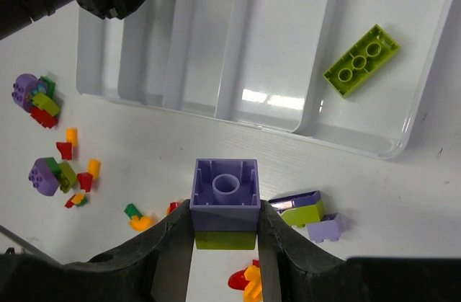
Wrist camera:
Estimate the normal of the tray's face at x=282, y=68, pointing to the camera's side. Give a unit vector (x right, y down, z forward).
[-0.46, 0.06, -0.88]
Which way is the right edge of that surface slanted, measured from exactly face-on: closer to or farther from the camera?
Closer to the camera
